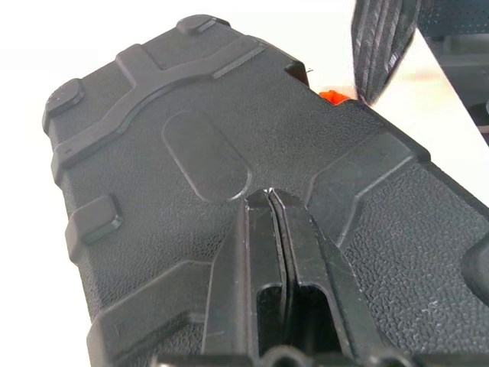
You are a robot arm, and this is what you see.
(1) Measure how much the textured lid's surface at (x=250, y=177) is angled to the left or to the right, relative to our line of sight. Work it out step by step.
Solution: Normal (right, down, forward): (-0.26, -0.53, -0.81)
Result: 17° to the left
